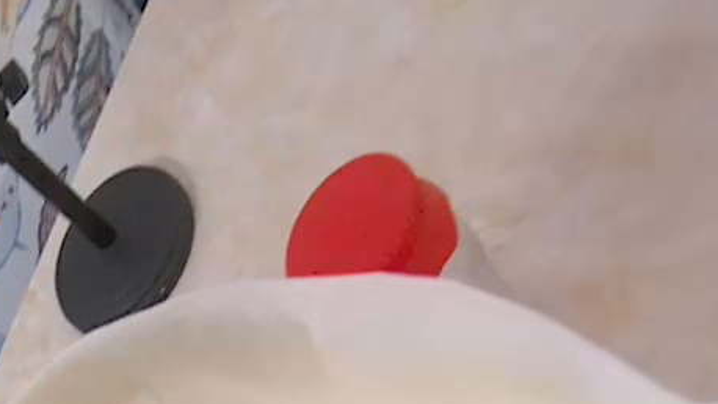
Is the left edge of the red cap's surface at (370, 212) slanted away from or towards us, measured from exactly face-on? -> away
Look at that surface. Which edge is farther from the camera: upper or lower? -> upper
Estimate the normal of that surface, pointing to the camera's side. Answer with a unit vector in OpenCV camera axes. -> x=-0.56, y=-0.45, z=-0.69
